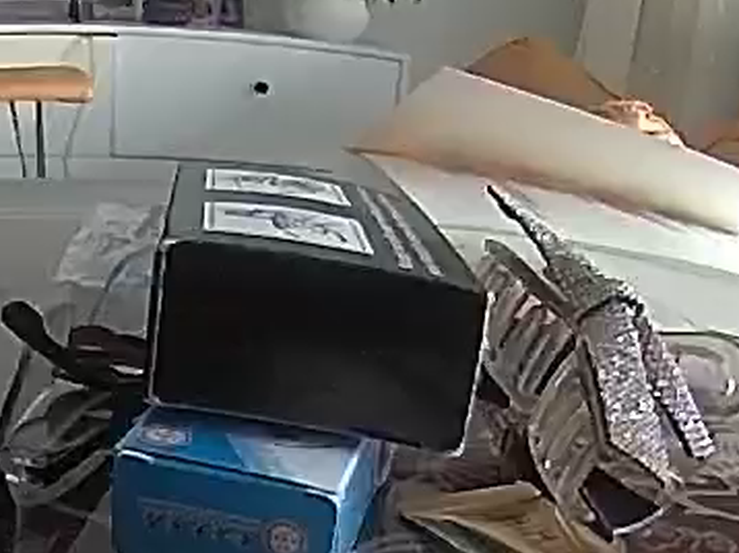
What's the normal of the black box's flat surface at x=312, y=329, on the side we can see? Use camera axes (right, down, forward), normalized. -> x=0.10, y=0.15, z=-0.98
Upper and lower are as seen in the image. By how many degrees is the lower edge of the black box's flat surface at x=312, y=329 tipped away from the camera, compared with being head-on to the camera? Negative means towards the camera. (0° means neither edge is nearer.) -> 11
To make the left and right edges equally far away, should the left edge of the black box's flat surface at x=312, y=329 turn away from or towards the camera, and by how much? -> Turn it away from the camera by 3°.
